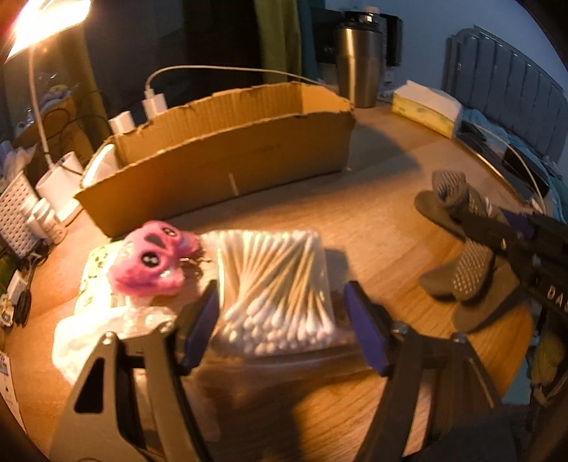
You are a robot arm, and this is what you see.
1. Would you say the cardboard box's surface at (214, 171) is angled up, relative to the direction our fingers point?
No.
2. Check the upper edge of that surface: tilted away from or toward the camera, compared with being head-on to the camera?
Toward.
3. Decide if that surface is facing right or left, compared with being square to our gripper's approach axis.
Right.
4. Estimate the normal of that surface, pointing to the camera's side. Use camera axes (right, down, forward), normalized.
[0.32, 0.80, -0.50]
